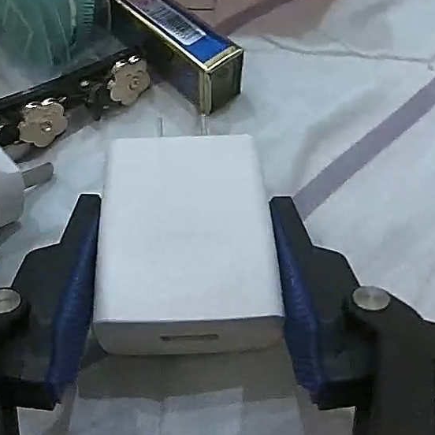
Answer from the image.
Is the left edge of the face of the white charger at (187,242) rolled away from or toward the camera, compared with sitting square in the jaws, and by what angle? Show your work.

Normal (right, down, forward): (0.01, -0.52, -0.85)
Line between the fingertips: (1.00, -0.01, 0.07)
Result: 3 degrees away from the camera.

